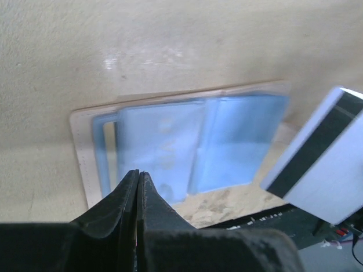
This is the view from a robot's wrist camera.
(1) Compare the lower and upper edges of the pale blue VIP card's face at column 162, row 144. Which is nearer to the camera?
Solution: Upper
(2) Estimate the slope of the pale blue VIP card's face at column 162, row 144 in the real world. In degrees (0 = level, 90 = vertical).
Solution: 2°
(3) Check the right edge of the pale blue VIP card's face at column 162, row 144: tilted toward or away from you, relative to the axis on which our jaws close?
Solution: Away
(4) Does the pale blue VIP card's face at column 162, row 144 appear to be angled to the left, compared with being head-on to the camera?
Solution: No
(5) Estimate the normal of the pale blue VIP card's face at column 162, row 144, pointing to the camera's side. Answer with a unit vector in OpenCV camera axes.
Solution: x=0.39, y=0.55, z=-0.74
